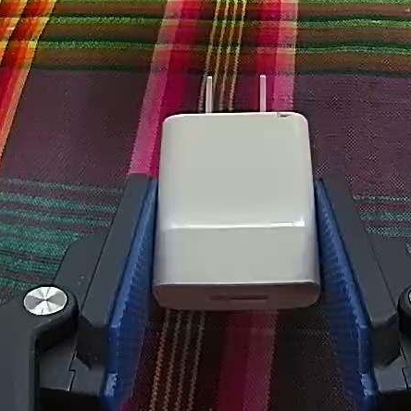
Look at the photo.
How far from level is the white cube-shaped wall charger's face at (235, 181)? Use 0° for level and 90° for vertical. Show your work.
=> Normal (right, down, forward): [-0.05, -0.45, -0.89]
Up: [-0.10, -0.39, -0.91]
Result: 5°.
